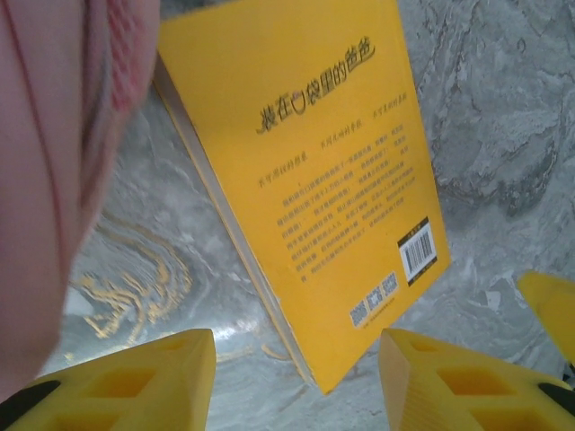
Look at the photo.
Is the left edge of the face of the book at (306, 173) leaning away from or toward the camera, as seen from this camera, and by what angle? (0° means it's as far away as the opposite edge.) 36 degrees toward.
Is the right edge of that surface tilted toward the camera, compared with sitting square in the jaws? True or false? False.
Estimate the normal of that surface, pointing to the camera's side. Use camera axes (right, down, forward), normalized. (0.55, 0.16, -0.82)
